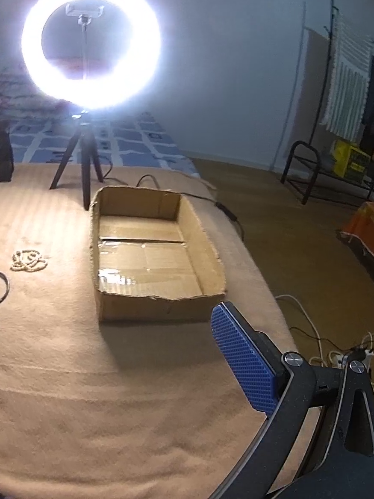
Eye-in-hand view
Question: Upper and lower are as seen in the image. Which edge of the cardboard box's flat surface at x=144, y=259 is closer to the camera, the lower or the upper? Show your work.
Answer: Normal (right, down, forward): [0.26, -0.76, -0.60]
Result: Lower.

